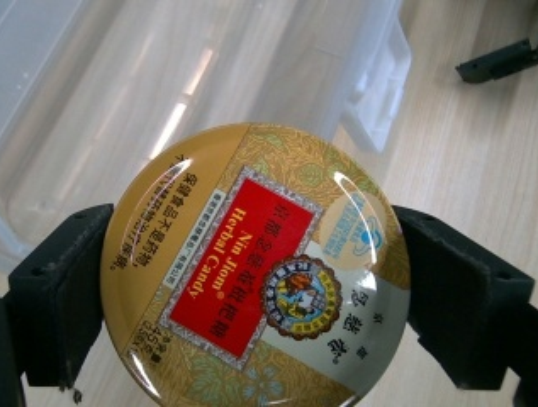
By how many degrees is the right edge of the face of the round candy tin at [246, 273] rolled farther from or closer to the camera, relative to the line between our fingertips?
0 degrees
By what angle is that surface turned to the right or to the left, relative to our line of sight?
5 degrees right
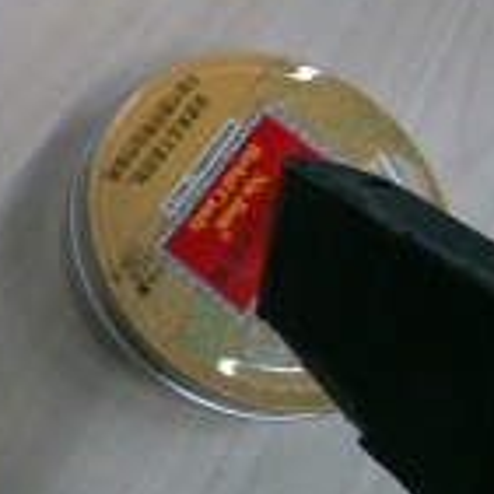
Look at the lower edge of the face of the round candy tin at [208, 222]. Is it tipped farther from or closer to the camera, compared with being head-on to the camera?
closer
